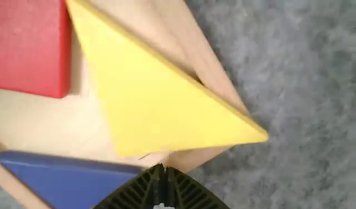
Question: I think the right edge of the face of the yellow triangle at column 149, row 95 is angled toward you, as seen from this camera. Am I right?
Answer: Yep

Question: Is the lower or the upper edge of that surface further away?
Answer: Lower

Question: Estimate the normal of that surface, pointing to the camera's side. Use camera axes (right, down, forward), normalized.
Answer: [-0.13, 0.35, -0.93]

